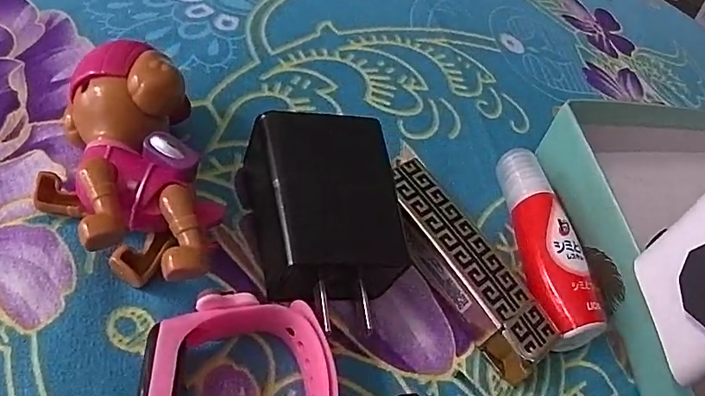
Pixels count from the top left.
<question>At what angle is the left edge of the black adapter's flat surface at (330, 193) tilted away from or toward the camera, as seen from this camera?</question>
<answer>Toward by 21 deg.</answer>
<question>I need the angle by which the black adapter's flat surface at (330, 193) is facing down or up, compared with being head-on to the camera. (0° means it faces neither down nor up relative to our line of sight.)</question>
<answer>Up by 32 deg.</answer>
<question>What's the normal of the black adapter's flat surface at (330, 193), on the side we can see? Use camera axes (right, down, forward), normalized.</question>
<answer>x=0.34, y=-0.49, z=-0.80</answer>
